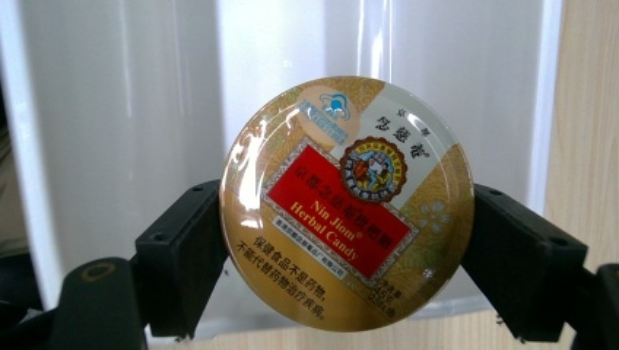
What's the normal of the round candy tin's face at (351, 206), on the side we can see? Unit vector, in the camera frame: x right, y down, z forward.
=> [0.02, 0.08, -1.00]
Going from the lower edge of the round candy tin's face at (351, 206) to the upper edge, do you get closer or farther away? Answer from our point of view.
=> Closer.
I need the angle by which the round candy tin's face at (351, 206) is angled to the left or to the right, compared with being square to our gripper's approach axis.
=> Right by 1 deg.
